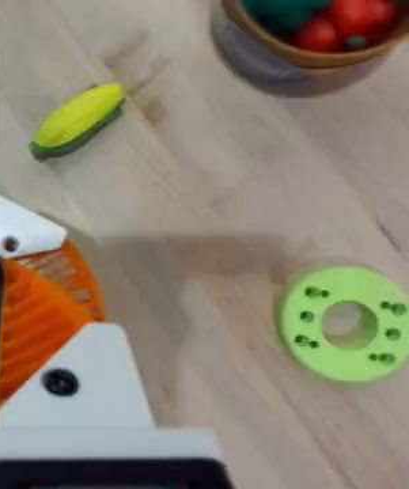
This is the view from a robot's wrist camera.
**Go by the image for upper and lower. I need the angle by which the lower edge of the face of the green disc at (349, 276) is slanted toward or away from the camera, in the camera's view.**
6° away.

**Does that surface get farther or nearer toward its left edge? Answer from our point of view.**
Nearer.

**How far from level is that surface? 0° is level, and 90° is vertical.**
1°.

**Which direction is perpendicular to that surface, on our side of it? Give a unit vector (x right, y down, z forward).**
(0.15, 0.04, -0.99)

